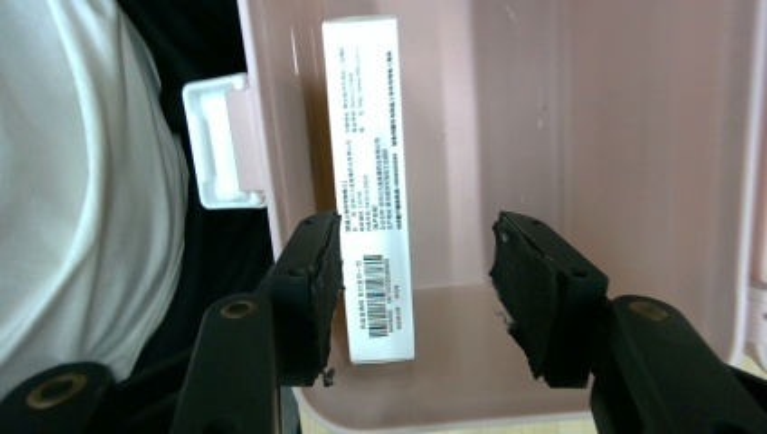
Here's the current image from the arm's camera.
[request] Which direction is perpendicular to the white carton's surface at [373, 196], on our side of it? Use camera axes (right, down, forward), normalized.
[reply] x=0.02, y=0.17, z=-0.99
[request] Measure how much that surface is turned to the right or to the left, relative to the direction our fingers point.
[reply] 0 deg.
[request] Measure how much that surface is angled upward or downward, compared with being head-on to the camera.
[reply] 7 deg down.
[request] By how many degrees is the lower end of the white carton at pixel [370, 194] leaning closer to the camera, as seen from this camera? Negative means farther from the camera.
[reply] -7
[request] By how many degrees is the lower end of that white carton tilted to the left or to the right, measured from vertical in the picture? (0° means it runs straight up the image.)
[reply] 5 deg right.
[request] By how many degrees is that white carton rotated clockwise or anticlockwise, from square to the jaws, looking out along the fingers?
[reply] 5 deg anticlockwise.
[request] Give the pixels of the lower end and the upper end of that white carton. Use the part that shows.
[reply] [384, 362] and [356, 17]
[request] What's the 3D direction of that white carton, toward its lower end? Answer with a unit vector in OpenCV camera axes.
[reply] x=0.08, y=0.98, z=0.17
